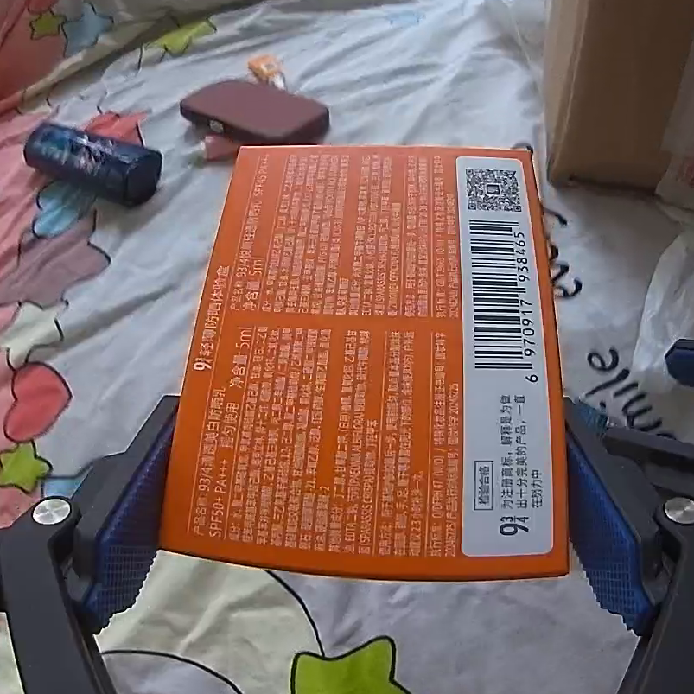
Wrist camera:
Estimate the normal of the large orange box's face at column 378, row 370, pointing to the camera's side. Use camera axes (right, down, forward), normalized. (-0.08, -0.39, -0.92)
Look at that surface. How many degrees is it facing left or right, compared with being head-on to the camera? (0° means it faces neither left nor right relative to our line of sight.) 2° left
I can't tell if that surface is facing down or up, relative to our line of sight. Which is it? Up
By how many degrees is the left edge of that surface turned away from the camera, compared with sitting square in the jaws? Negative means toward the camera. 4
